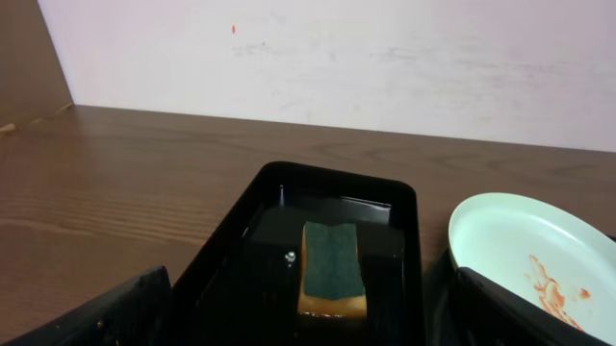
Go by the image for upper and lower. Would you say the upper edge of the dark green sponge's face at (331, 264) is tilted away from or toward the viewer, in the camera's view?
away
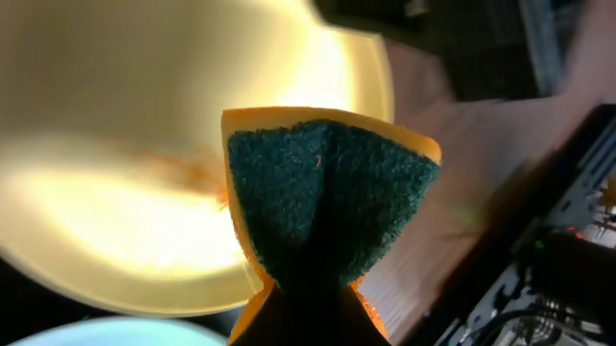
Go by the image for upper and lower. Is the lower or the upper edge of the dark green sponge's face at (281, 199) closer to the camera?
upper
